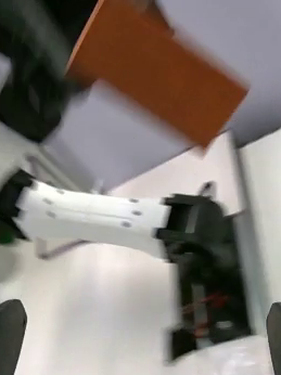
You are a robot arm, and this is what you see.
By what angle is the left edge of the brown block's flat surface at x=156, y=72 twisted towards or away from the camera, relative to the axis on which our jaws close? Towards the camera by 3 deg.
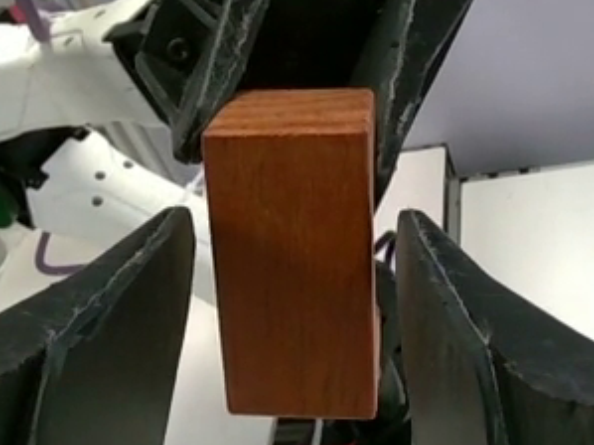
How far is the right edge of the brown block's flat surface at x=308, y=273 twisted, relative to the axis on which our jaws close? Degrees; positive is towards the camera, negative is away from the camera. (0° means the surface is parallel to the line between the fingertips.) 6
